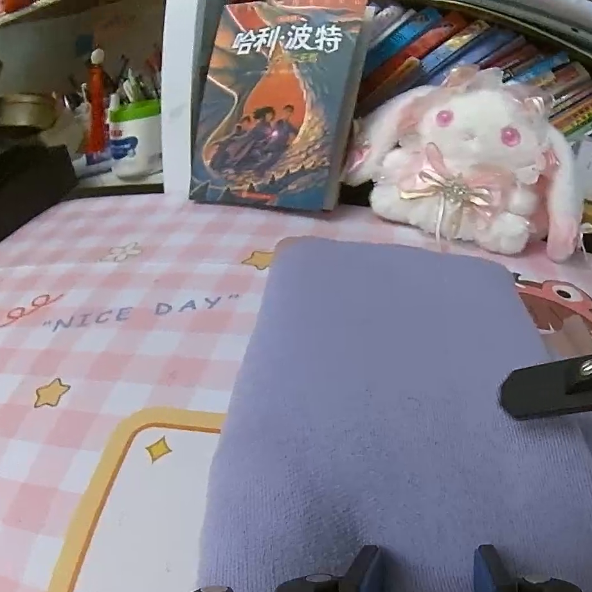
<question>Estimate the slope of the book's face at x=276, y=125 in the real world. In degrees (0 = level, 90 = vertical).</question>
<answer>75°</answer>
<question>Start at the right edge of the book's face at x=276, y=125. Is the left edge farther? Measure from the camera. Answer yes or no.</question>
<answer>Yes</answer>
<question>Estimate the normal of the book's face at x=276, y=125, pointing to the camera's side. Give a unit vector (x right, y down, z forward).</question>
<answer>x=-0.46, y=0.21, z=-0.86</answer>
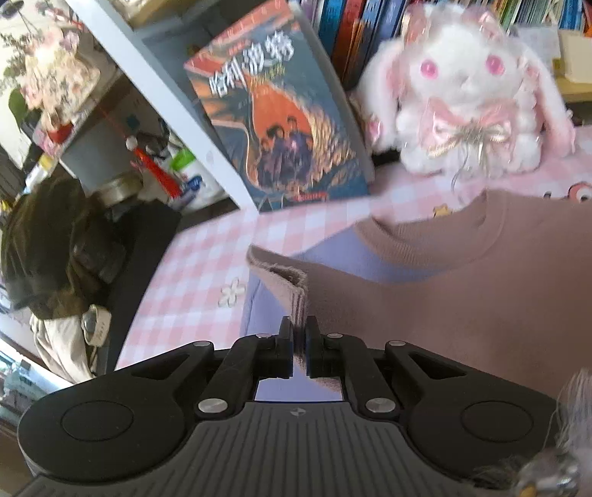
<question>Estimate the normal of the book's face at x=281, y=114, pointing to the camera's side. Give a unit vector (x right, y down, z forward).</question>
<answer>x=-0.47, y=0.61, z=-0.64</answer>
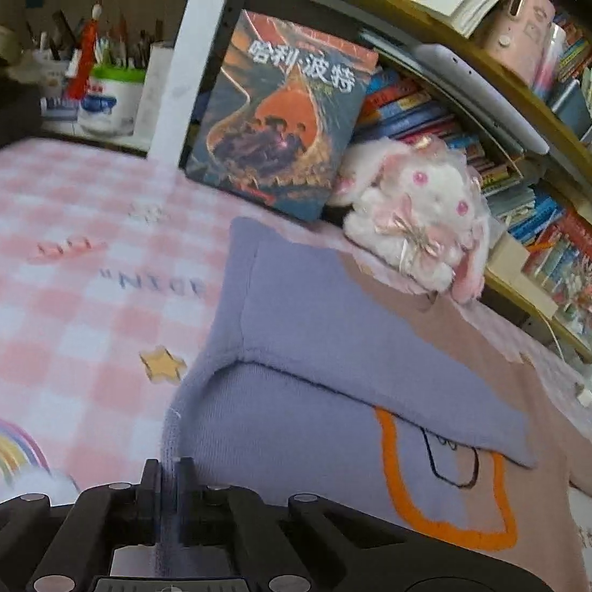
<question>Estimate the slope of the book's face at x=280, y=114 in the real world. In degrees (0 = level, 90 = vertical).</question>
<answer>75°</answer>
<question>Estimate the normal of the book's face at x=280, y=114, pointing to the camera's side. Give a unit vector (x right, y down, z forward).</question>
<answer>x=-0.05, y=0.24, z=-0.97</answer>
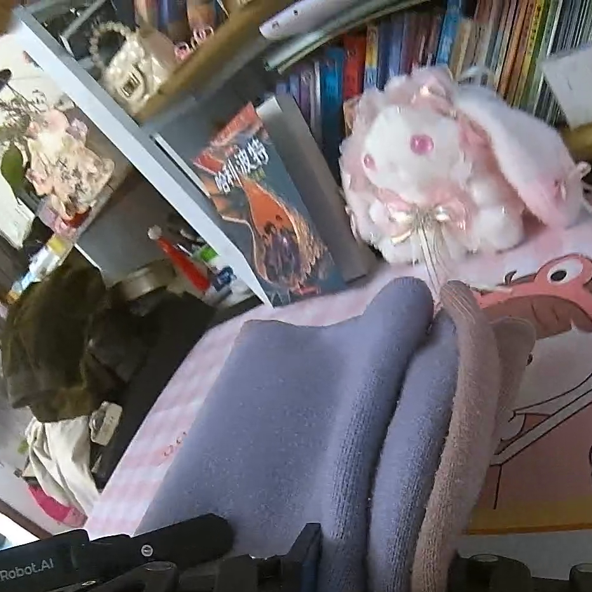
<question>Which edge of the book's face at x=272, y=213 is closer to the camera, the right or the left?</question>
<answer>The right edge</answer>
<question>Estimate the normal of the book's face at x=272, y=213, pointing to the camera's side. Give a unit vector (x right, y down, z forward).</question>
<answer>x=-0.71, y=0.48, z=-0.52</answer>
